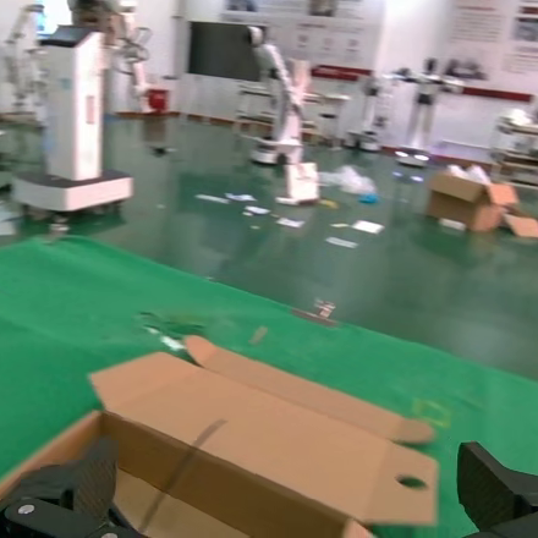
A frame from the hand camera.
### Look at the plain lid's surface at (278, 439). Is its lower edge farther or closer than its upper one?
closer

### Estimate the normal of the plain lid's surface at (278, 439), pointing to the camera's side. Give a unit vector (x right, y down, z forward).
(0.24, -0.96, -0.11)

